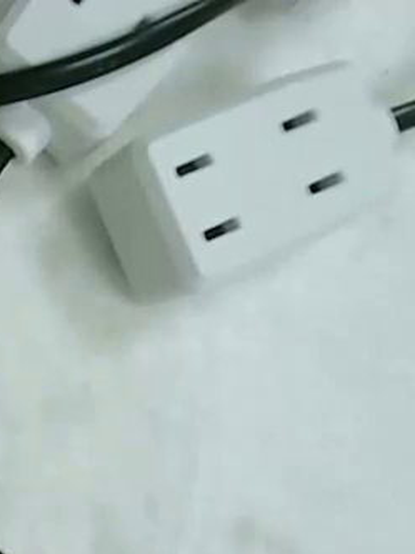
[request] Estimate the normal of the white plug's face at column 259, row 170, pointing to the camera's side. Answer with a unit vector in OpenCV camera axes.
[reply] [0.48, -0.20, -0.85]
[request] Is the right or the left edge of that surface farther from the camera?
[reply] The right edge.
